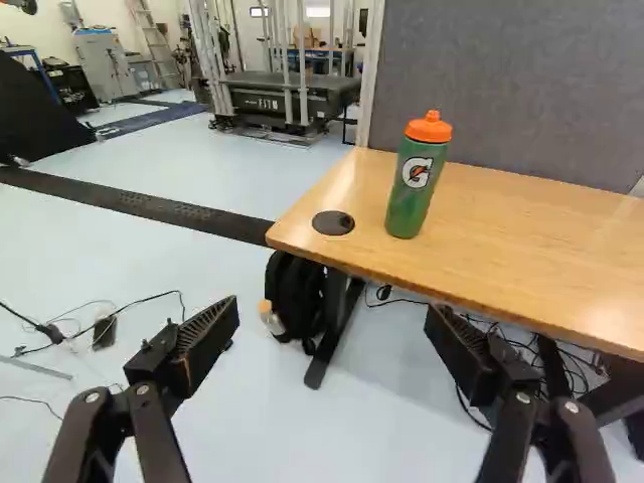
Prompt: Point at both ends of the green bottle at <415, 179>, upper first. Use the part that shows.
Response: <434, 110> and <399, 237>

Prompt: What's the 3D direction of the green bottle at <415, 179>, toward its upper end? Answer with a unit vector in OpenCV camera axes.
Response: x=0.01, y=-0.78, z=-0.62

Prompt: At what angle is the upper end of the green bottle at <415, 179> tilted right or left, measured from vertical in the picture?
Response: 15 degrees right

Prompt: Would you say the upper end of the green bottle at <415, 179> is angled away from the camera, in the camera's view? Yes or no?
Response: no

